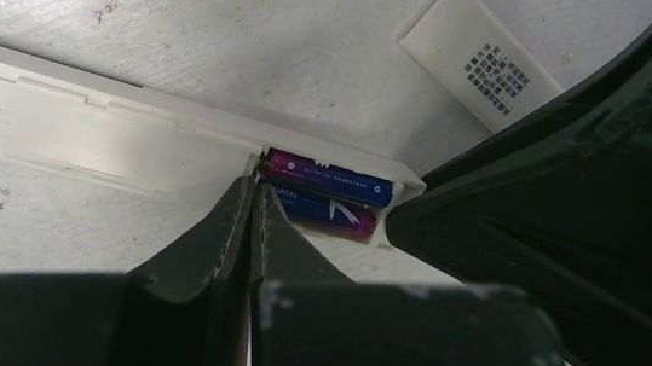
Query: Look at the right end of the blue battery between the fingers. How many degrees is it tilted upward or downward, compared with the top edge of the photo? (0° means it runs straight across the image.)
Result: 15 degrees downward.
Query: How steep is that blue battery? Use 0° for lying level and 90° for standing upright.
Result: 0 degrees.
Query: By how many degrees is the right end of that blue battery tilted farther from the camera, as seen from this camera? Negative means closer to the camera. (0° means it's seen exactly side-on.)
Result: 21
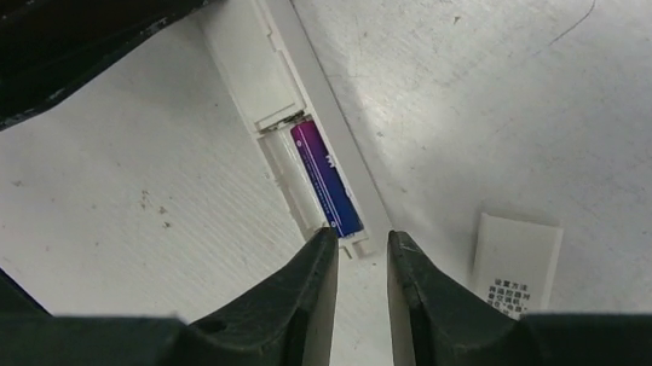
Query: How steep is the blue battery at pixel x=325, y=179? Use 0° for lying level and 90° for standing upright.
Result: 3 degrees.
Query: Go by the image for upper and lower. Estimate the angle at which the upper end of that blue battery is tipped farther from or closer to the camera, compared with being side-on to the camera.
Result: 3 degrees closer to the camera.
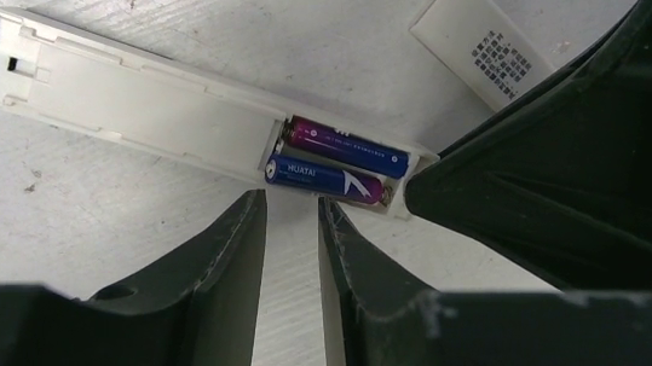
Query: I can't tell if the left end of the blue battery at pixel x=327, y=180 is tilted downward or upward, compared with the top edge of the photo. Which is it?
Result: Upward.
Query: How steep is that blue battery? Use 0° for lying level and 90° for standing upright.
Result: 7 degrees.
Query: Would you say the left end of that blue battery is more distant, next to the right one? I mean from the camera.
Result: No.
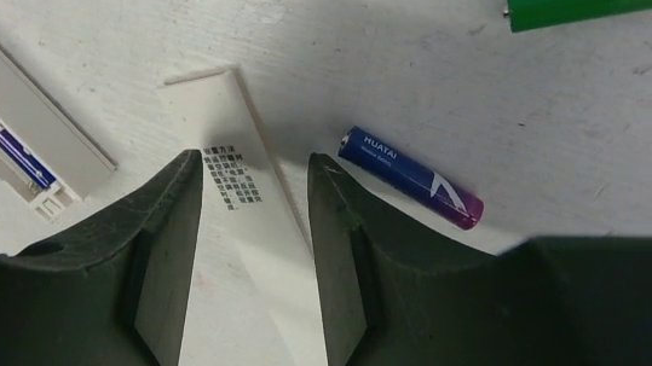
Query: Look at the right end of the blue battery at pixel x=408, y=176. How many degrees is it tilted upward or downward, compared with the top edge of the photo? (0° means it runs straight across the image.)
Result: 31 degrees downward.
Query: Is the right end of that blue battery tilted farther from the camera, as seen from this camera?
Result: Yes.
